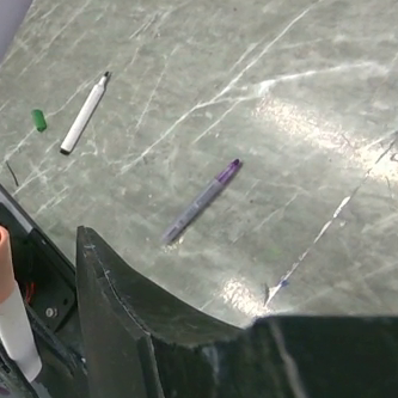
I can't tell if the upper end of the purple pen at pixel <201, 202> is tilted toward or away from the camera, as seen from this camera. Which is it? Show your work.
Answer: Ends: upper <240, 161>; lower <163, 242>
Axis, lower to upper (right, down, forward): [0.66, -0.74, -0.16]
Result: toward the camera
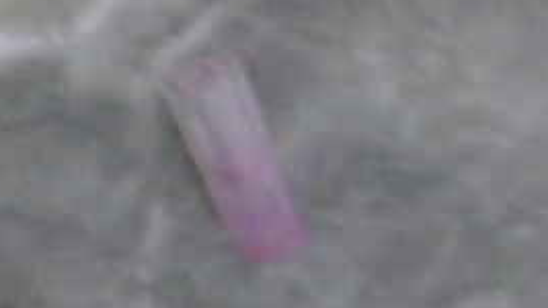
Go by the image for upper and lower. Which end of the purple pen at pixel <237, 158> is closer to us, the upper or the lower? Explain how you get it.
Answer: Ends: lower <277, 259>; upper <197, 57>
Axis, upper to lower (right, down, forward): [0.29, 0.82, 0.49]
Result: the upper end
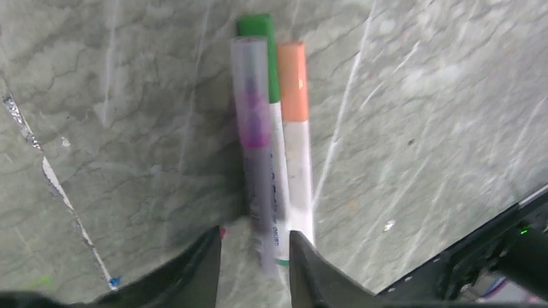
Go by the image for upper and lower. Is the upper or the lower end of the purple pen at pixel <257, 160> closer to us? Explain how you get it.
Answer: Ends: upper <247, 36>; lower <267, 277>
Axis, lower to upper (right, down, forward): [-0.05, -0.86, -0.50]
Result: the upper end
